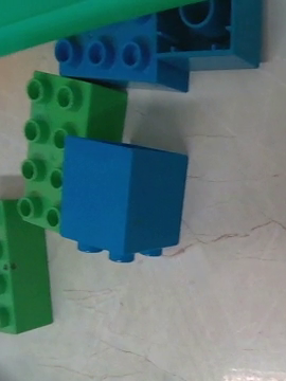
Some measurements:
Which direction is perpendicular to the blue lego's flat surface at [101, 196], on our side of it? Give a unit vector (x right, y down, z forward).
x=-0.66, y=0.01, z=-0.75
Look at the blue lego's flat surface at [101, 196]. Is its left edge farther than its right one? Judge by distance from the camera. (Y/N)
Y
